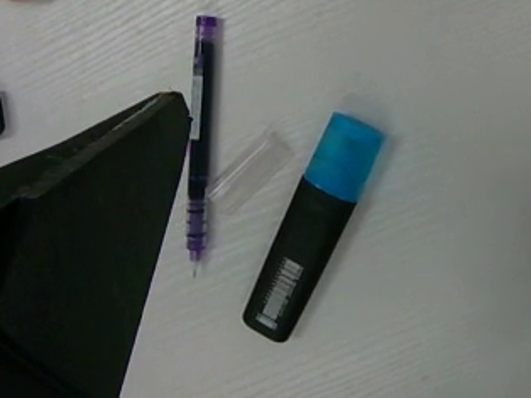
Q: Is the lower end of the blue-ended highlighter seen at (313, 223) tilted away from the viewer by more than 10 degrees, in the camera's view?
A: Yes.
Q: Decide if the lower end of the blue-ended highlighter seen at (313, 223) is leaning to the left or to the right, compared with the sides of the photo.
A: Left.
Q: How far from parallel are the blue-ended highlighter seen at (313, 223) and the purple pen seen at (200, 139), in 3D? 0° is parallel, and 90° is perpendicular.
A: 22 degrees.
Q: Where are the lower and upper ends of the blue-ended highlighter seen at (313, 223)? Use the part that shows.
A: (262, 334) and (360, 122)
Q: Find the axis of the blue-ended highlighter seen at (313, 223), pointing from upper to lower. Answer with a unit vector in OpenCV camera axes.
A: x=-0.39, y=0.86, z=0.34
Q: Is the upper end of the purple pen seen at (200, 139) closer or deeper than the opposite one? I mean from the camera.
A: Closer.
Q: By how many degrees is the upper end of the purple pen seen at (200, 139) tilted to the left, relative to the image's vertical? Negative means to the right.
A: -3
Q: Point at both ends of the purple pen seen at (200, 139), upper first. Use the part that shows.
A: (207, 16) and (194, 270)
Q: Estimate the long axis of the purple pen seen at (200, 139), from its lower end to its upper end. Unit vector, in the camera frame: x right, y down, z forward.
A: x=0.03, y=-0.97, z=-0.24
